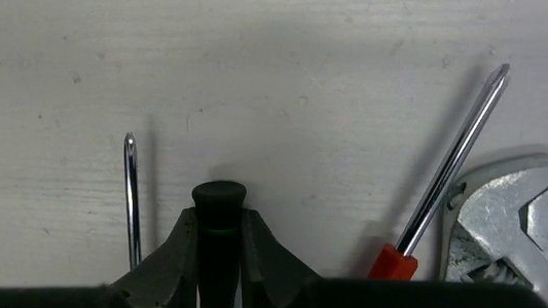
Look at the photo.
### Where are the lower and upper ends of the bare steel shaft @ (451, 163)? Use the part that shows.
(401, 253) and (507, 64)

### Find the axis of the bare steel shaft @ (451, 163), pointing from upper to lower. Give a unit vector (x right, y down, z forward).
[-0.44, 0.89, 0.09]

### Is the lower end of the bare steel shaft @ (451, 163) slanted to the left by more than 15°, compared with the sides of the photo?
Yes

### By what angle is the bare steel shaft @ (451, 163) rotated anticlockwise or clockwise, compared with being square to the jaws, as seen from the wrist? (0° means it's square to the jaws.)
31° clockwise

